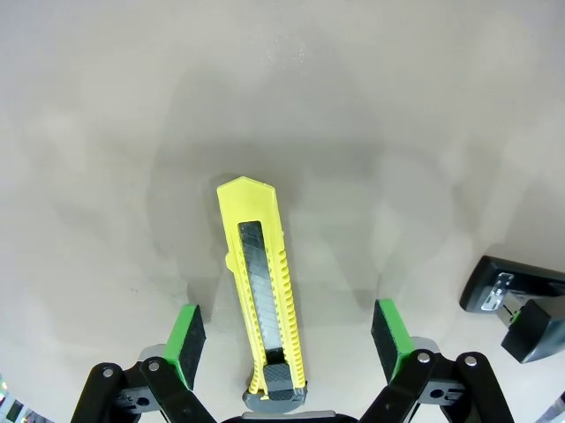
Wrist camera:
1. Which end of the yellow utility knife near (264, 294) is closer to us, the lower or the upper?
Upper
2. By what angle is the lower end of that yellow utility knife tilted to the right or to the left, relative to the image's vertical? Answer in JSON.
{"direction": "right", "degrees": 11}
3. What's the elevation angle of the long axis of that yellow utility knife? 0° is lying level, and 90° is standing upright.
2°
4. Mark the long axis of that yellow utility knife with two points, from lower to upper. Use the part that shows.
(288, 411) and (243, 177)
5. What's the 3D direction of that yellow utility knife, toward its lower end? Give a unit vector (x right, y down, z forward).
(0.13, 0.94, 0.31)
